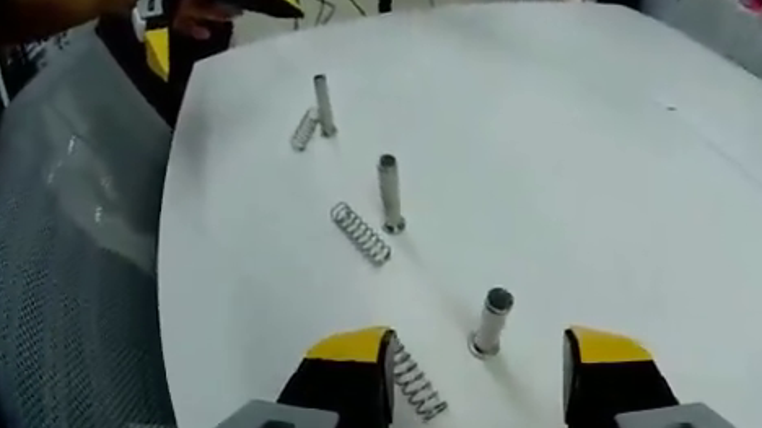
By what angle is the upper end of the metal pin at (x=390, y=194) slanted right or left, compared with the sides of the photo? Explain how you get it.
Ends: upper (x=386, y=155); lower (x=395, y=233)
Result: Left by 7 degrees
